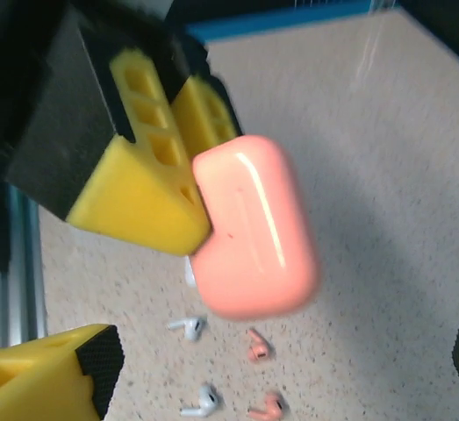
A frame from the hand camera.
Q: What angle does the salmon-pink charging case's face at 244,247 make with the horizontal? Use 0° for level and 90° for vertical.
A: 46°.
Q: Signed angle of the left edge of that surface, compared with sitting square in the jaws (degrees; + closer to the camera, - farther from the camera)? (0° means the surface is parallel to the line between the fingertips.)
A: -21
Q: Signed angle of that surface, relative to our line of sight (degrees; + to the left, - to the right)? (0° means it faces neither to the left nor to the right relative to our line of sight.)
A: 28
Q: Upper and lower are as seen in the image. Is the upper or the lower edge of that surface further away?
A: Lower.
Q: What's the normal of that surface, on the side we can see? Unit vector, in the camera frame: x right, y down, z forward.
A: (-0.50, 0.08, -0.86)
